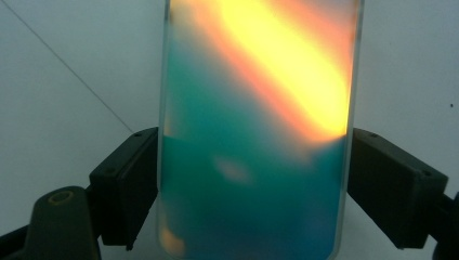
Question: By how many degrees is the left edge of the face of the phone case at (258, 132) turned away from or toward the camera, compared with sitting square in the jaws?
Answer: Away by 1°

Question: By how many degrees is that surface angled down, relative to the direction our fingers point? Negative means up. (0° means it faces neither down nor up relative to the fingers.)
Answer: -12

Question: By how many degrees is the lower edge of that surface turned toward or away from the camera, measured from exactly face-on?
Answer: Away by 7°

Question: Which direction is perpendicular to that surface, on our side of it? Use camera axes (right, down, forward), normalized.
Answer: x=-0.01, y=0.11, z=-0.99

